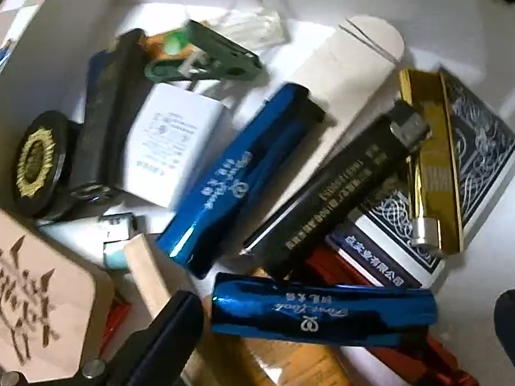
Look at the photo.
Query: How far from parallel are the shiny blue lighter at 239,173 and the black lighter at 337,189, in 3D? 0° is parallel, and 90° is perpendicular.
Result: 16 degrees.
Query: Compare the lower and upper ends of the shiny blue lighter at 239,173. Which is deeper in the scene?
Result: Upper.
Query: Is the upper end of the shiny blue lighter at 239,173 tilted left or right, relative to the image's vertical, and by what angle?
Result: Right by 38 degrees.
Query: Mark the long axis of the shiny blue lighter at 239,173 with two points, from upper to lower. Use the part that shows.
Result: 308,90 and 175,261
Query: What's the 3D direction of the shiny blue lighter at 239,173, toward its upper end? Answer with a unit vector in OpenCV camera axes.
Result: [0.60, -0.79, 0.16]
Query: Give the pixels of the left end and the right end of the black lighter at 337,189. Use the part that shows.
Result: 257,266 and 418,112
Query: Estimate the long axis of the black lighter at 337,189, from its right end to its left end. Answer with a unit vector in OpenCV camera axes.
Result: [-0.72, 0.69, 0.06]
